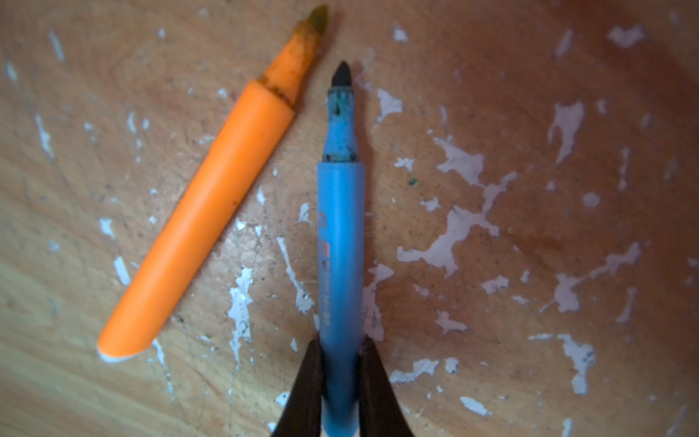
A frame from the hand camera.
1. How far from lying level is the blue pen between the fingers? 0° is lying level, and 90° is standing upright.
4°
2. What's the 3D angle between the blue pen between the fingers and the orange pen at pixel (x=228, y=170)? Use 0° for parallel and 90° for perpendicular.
36°
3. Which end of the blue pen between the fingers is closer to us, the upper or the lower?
Upper
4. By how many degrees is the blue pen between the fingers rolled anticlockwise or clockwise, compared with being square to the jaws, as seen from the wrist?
0°
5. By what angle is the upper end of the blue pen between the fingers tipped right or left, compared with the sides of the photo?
0°
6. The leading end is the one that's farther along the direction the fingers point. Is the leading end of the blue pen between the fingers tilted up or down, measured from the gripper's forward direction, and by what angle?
72° up
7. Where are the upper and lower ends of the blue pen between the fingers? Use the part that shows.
(x=342, y=61) and (x=339, y=436)
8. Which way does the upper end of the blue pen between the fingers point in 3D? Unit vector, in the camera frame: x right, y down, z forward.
(0.01, -0.98, -0.18)
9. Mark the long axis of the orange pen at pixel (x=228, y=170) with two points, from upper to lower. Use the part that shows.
(x=327, y=7) and (x=111, y=362)
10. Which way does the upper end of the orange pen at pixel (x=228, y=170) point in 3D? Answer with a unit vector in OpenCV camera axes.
(0.59, -0.80, -0.12)
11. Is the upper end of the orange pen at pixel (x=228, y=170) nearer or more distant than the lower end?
Nearer
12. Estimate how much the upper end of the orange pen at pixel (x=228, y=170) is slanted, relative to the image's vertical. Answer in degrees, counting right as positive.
31
